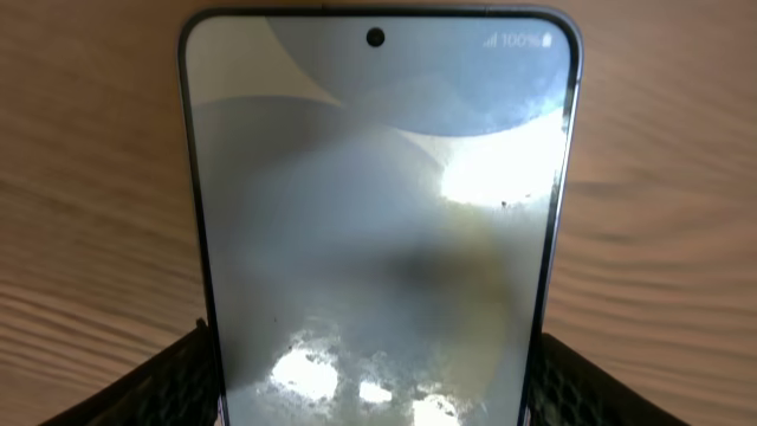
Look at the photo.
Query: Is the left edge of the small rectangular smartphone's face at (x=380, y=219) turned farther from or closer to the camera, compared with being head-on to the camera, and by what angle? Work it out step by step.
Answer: Normal (right, down, forward): [-0.04, 0.31, -0.95]
Result: 2 degrees farther
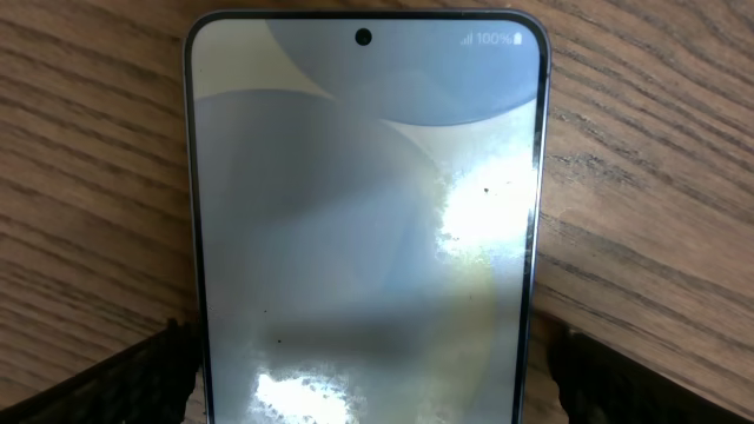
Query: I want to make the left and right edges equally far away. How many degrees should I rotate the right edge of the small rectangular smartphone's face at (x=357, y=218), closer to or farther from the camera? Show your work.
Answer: Normal (right, down, forward): [-0.01, 0.17, -0.99]
Result: Turn it 4 degrees farther from the camera
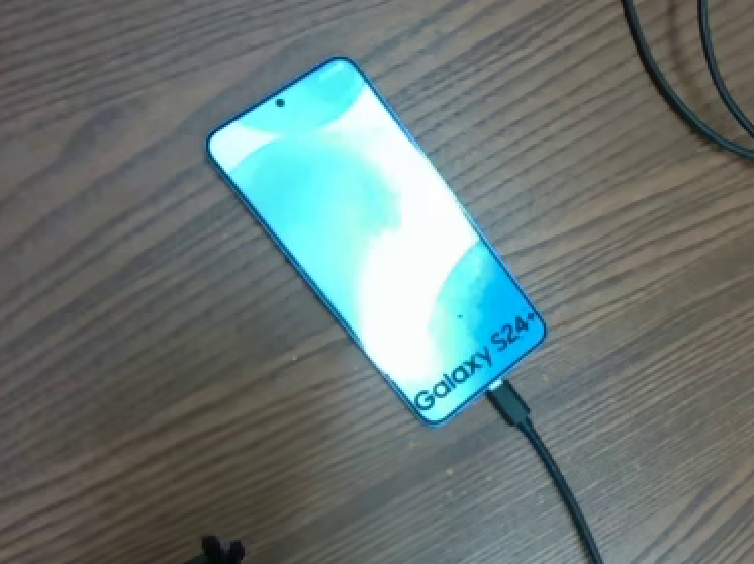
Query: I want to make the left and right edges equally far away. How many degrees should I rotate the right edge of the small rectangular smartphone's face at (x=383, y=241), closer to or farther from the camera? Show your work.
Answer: Normal (right, down, forward): [0.02, -0.05, -1.00]
Result: Turn it 2 degrees closer to the camera
